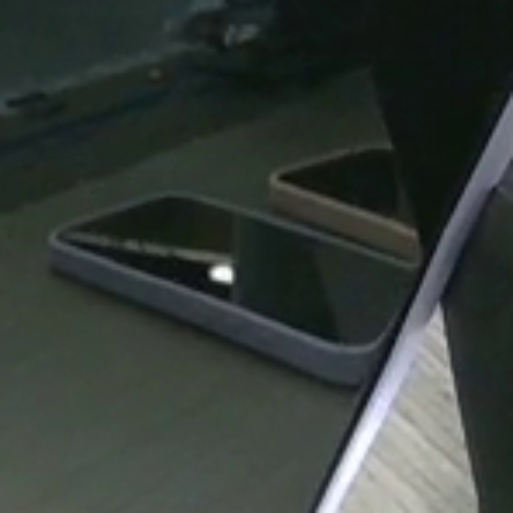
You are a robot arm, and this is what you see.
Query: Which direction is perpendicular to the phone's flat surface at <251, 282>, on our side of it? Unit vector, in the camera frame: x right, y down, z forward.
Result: [0.11, 0.86, -0.50]
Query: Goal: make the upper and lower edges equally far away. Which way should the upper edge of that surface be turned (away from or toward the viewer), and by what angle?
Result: turn it 61 degrees away from the viewer
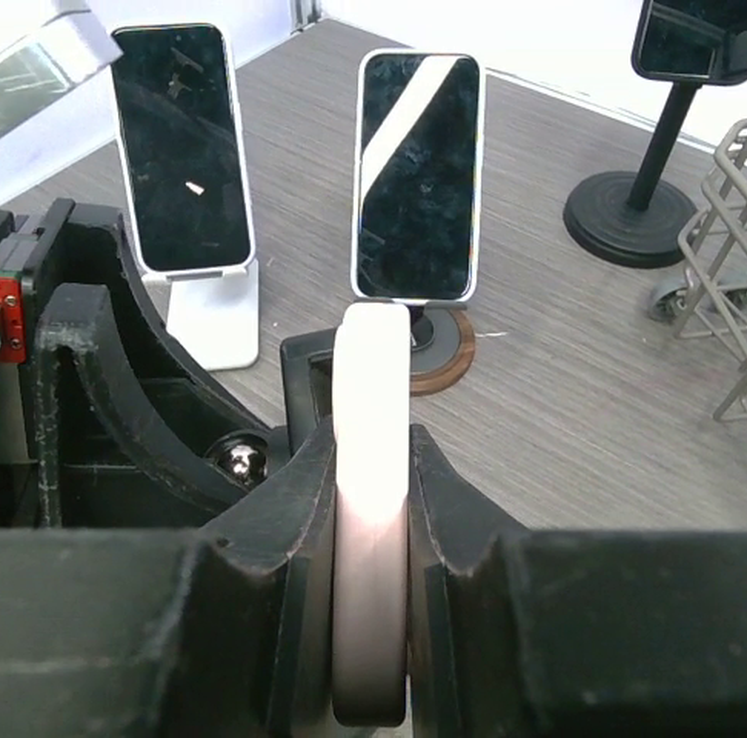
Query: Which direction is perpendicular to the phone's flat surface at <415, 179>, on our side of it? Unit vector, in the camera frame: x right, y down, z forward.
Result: [-0.09, 0.06, -0.99]
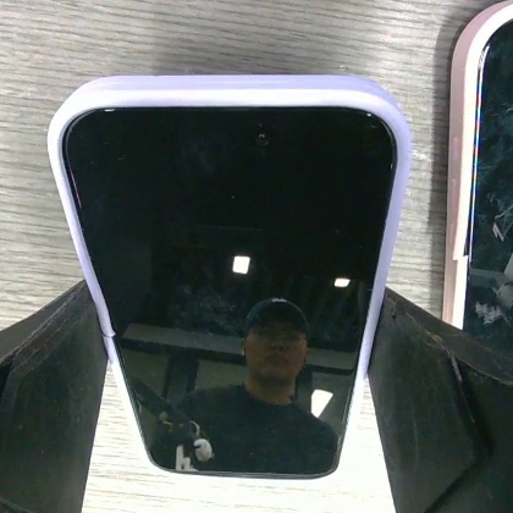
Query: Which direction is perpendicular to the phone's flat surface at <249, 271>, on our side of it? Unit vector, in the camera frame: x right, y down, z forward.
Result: [-0.03, 0.58, -0.82]
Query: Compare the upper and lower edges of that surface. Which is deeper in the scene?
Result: lower
